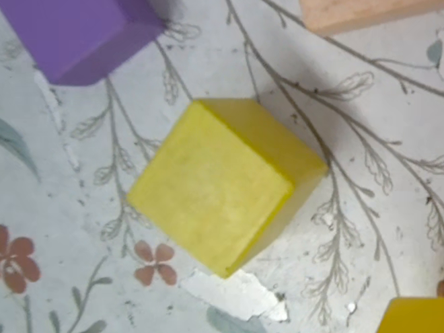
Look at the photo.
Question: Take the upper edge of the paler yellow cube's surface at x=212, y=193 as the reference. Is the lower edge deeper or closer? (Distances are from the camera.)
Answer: deeper

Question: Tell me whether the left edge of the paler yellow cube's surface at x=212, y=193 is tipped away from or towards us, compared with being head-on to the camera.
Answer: away

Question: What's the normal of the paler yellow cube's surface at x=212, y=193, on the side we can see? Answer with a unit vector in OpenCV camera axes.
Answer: x=-0.46, y=0.13, z=-0.88

